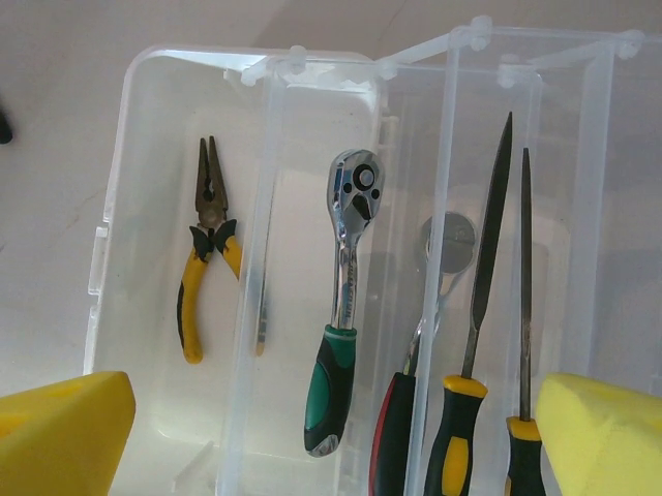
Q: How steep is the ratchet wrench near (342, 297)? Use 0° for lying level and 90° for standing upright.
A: 1°.
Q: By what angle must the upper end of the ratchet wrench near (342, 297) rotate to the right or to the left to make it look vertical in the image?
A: Turn it 6° to the left.
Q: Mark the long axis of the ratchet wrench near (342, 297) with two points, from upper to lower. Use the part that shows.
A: (358, 149) and (325, 458)
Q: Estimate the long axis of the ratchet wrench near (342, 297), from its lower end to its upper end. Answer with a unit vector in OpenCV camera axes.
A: (0.11, -0.99, 0.07)
